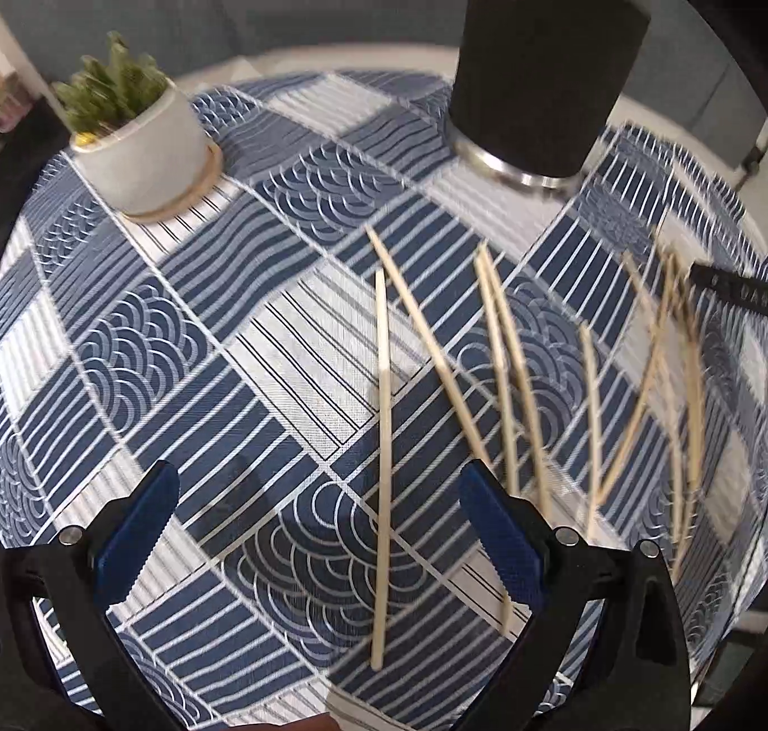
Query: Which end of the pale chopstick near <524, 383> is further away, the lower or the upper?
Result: The upper end
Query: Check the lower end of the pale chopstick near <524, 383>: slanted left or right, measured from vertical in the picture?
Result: Right
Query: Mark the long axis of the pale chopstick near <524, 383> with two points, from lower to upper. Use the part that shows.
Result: <545, 522> and <482, 250>
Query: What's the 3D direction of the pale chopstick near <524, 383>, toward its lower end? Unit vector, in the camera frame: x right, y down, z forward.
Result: x=0.17, y=0.95, z=-0.27
